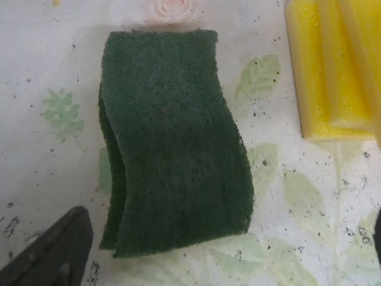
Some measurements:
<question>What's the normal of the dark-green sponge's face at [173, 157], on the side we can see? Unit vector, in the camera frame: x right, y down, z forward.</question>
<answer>[0.13, -0.17, -0.98]</answer>
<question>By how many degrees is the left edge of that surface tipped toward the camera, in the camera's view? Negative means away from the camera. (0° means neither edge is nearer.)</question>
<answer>5</answer>
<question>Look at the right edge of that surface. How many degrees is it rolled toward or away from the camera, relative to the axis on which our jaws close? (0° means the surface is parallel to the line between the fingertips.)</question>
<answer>Away by 15 degrees</answer>
